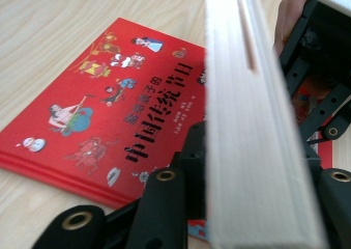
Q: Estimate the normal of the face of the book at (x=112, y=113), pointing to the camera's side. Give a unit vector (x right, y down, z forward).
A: x=0.03, y=-0.53, z=-0.85
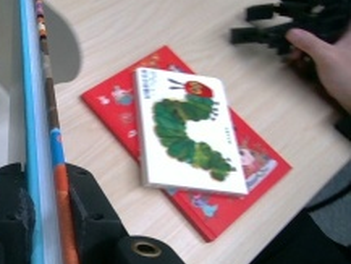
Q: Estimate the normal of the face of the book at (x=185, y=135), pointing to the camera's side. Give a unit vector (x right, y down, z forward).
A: x=0.47, y=-0.49, z=-0.73
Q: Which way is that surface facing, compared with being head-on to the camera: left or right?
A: right
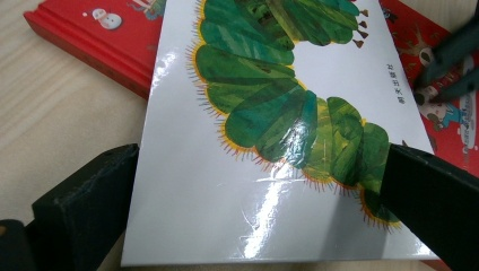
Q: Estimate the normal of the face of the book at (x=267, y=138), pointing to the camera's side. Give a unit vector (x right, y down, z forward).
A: x=0.24, y=-0.39, z=-0.89
